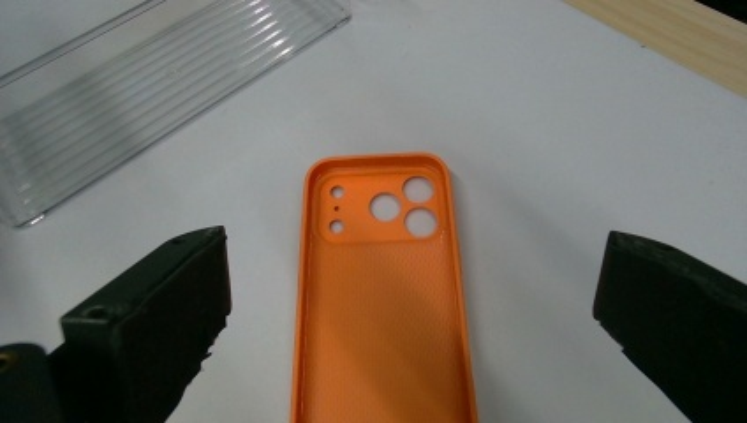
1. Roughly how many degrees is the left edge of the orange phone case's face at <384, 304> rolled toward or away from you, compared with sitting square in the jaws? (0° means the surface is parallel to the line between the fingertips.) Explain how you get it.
Normal (right, down, forward): [-0.09, -0.44, -0.89]
Line between the fingertips: [1.00, 0.01, 0.01]
Result: Away by 6 degrees
